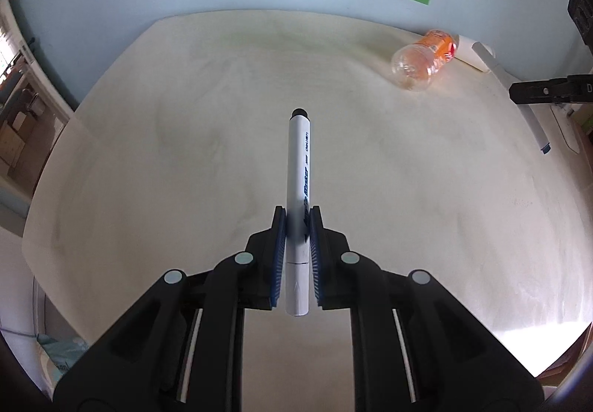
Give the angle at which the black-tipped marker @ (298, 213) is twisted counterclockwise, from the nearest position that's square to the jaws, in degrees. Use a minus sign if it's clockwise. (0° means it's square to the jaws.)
0
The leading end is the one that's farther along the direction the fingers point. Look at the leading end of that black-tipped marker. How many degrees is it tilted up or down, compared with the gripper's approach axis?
up by 59°
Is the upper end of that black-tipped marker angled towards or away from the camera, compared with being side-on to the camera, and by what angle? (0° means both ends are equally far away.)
away from the camera by 5°
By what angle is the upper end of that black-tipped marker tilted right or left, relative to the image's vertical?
right by 1°
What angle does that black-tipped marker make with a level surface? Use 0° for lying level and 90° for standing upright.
13°
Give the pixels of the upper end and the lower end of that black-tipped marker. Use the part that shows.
(299, 108) and (297, 316)
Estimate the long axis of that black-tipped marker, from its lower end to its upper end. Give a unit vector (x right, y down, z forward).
[0.01, -1.00, 0.10]
